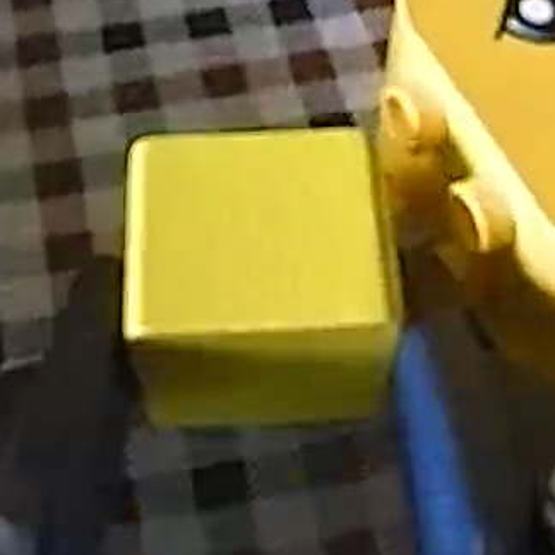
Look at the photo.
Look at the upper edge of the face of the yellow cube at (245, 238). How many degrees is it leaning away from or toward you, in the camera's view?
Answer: away from me by 26 degrees
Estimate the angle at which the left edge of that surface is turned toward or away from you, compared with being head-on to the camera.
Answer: away from me by 2 degrees
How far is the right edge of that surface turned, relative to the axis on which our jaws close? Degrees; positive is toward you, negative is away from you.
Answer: 2
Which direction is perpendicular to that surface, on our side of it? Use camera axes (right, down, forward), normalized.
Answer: [-0.01, -0.40, -0.91]
